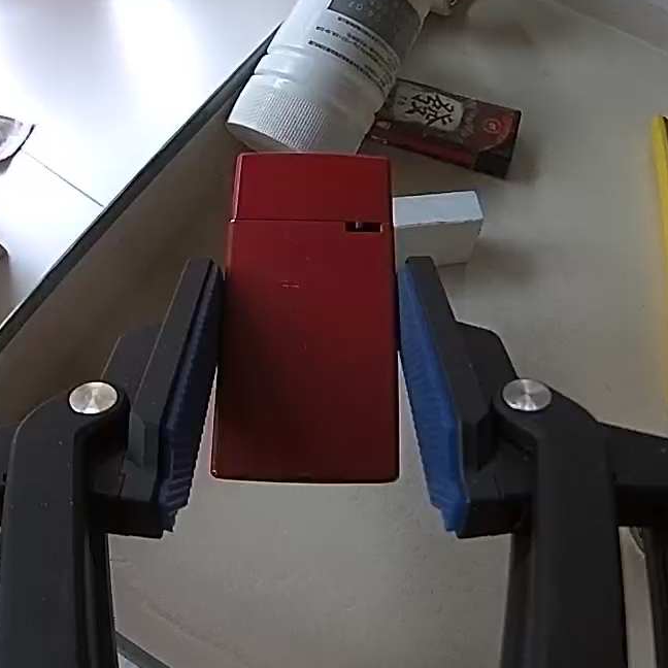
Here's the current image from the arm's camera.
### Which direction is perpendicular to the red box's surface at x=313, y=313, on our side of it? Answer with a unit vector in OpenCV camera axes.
(0.03, -0.20, -0.98)

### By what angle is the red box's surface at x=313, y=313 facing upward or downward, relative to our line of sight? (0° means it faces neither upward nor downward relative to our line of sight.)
Up by 14°.

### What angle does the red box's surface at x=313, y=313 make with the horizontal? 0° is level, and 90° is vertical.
9°.

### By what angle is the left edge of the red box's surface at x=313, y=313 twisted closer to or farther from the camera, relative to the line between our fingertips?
Farther by 1°.

